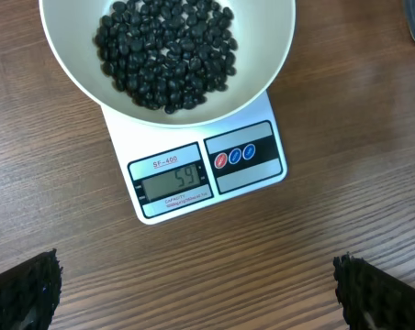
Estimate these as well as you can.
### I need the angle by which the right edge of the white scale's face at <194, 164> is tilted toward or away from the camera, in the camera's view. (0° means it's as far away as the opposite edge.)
7 degrees away from the camera

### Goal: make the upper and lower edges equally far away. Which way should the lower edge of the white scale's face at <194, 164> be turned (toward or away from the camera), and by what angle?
Turn it 6 degrees toward the camera

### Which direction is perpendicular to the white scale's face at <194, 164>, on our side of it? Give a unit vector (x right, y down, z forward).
x=0.17, y=0.10, z=-0.98

